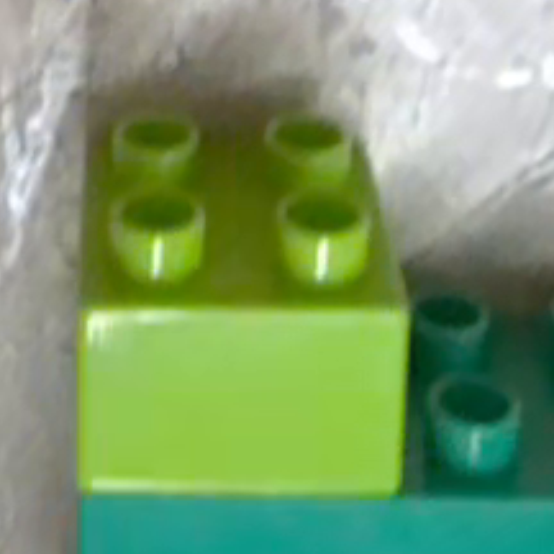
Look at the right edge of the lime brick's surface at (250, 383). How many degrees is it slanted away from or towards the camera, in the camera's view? 3 deg away from the camera
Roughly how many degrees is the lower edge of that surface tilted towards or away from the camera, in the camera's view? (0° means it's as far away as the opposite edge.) 32 deg away from the camera
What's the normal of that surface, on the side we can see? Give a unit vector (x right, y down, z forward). [0.06, 0.49, -0.87]
